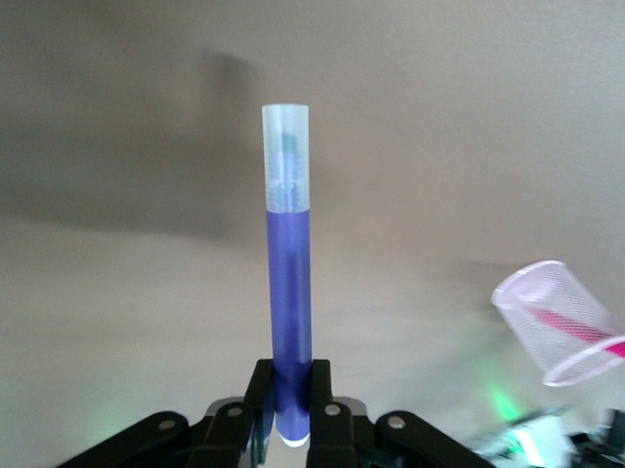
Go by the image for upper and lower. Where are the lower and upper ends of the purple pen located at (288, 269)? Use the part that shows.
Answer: (293, 446) and (284, 104)
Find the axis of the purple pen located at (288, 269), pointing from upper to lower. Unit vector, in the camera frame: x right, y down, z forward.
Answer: [0.01, 0.97, 0.23]
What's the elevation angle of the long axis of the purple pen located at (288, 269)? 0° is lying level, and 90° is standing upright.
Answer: 30°
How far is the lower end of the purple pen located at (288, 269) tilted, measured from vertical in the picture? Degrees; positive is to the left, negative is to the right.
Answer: -1
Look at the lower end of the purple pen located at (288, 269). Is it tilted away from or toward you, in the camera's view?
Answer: away from me
